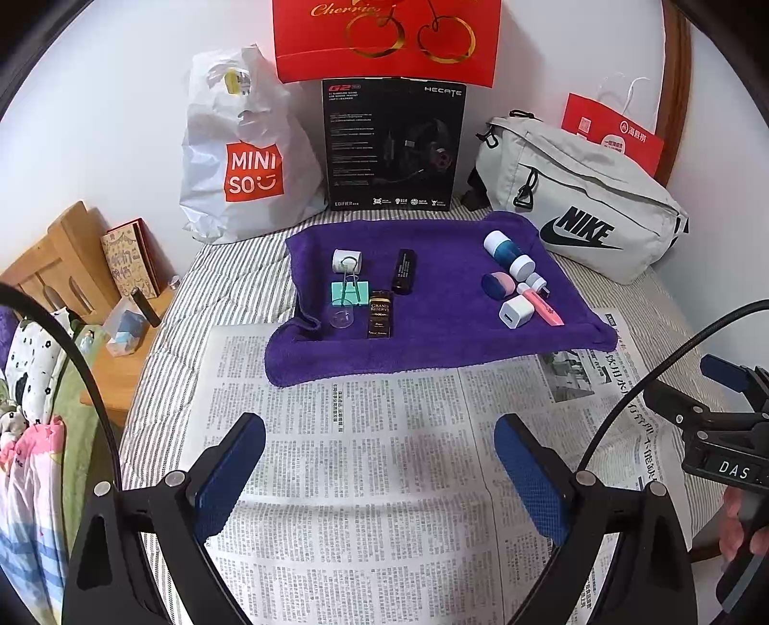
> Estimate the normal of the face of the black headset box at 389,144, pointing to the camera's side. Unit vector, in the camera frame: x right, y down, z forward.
[0.06, 0.74, -0.66]
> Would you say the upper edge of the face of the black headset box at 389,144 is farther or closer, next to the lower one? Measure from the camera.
closer
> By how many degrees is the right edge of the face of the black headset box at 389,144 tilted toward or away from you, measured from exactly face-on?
away by 5 deg
